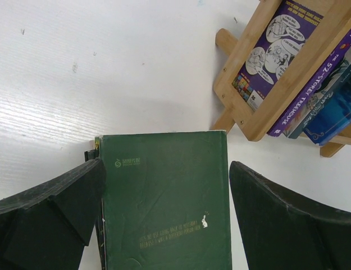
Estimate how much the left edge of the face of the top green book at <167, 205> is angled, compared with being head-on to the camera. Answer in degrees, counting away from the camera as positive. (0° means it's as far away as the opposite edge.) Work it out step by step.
Normal (right, down, forward): (0.55, -0.02, -0.83)
Result: -33

